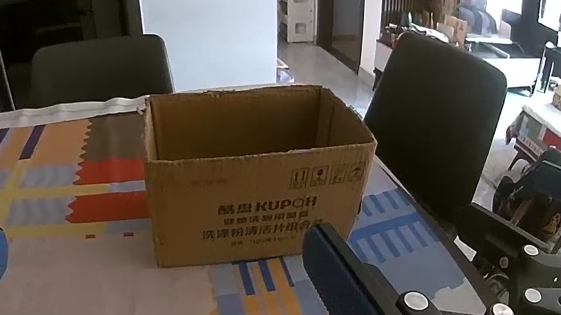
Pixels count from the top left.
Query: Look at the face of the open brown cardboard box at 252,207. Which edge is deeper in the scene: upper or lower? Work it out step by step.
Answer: Normal (right, down, forward): [0.26, 0.57, -0.78]
Result: Lower.
